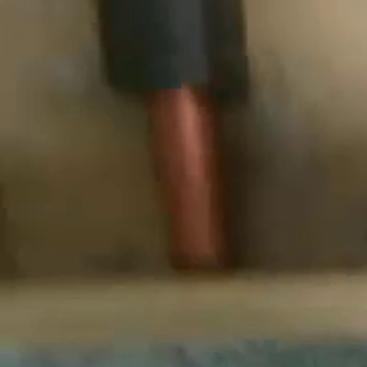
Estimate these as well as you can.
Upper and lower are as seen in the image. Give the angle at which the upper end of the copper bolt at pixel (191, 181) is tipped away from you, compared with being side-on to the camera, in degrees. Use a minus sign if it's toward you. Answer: 2
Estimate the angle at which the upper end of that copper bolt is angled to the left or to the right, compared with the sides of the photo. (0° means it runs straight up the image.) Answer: 6 deg to the left
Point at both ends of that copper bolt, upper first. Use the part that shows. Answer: (180, 87) and (201, 270)
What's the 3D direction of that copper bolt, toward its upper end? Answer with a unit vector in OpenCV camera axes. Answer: [-0.05, -1.00, 0.03]
